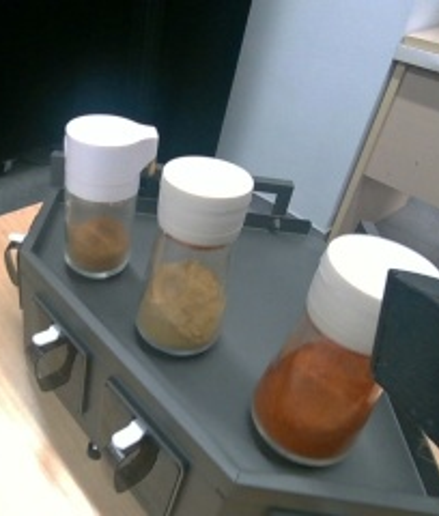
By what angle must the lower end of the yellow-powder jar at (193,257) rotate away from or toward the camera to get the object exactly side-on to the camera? Turn it 36° toward the camera
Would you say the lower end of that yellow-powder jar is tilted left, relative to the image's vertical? Yes
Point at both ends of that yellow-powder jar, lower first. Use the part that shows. (175,355) and (211,157)
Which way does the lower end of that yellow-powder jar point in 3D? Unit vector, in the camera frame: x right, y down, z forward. [-0.18, 0.82, 0.55]
